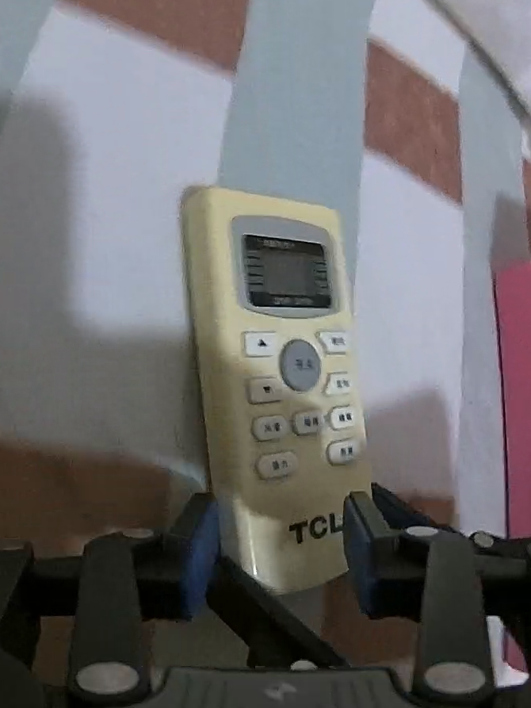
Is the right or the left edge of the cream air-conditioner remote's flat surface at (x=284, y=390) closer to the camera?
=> Left
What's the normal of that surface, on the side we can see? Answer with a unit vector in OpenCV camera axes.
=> [0.56, -0.16, -0.81]
